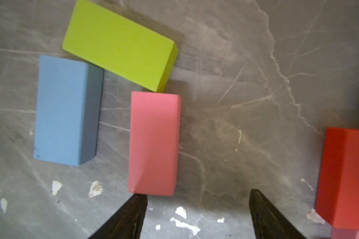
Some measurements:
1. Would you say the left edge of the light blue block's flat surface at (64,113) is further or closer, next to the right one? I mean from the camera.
further
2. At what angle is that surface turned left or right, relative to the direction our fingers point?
1 degree right
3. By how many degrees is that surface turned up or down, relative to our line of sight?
3 degrees down
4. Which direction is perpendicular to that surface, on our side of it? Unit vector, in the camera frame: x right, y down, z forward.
x=-0.11, y=0.07, z=-0.99
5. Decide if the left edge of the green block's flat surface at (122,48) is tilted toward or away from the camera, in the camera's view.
away from the camera
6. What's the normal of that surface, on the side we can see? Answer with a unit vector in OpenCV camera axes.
x=-0.14, y=0.08, z=-0.99
